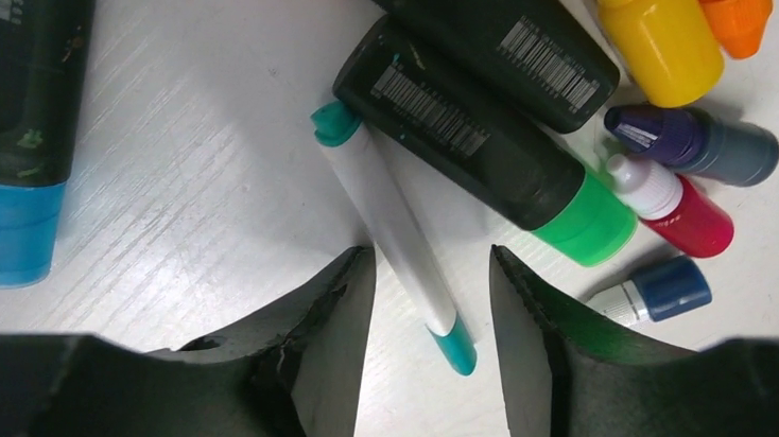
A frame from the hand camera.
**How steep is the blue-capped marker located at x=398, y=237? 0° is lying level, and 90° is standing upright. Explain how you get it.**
Ends: upper x=325, y=105; lower x=473, y=371
Axis, lower to upper (right, down, forward): [-0.40, -0.71, -0.58]
Up: [0.17, 0.58, -0.80]
Result: 1°.

